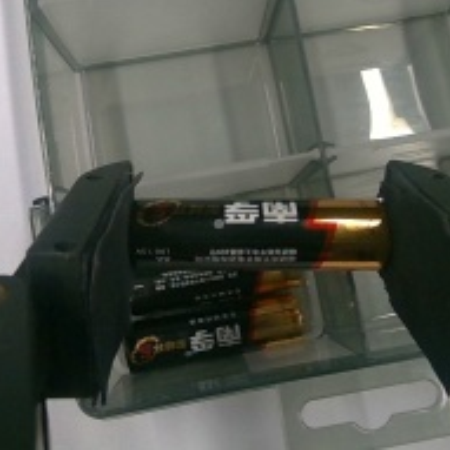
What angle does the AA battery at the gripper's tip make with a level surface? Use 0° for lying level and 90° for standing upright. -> 1 deg
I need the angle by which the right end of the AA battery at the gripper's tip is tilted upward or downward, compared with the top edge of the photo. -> downward by 1 deg
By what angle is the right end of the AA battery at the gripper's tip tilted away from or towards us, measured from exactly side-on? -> away from us by 5 deg
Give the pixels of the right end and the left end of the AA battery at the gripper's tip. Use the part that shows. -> x=389, y=238 and x=130, y=234
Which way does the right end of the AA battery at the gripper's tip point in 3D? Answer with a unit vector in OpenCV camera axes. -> (1.00, 0.02, 0.03)
